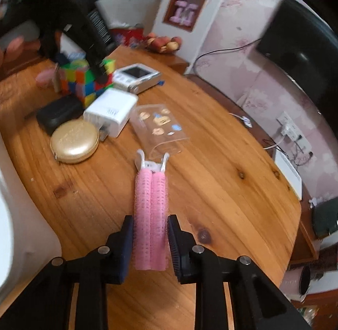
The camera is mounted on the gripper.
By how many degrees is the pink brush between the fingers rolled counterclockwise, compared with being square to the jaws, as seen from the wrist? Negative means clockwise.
-2
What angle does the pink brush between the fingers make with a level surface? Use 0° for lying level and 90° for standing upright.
1 degree.
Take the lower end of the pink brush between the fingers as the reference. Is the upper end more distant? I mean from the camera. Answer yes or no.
Yes.
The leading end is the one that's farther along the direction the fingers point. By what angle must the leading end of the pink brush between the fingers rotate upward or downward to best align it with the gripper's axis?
Turn it downward by 47 degrees.
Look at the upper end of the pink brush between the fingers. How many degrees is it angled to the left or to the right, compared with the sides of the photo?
To the right by 2 degrees.
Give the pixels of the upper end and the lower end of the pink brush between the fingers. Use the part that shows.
(152, 149) and (149, 270)
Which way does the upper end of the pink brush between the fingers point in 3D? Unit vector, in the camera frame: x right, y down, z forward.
[-0.03, -0.83, 0.55]
